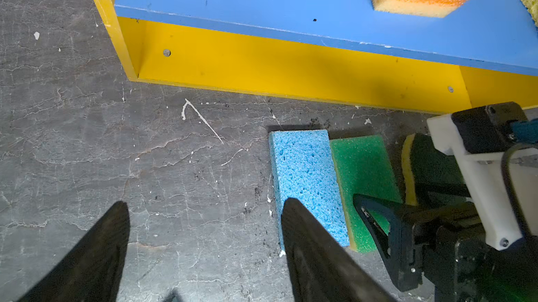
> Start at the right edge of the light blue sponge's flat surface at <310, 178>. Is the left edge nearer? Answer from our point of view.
yes
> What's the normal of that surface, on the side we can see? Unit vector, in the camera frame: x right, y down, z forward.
[0.40, -0.10, -0.91]
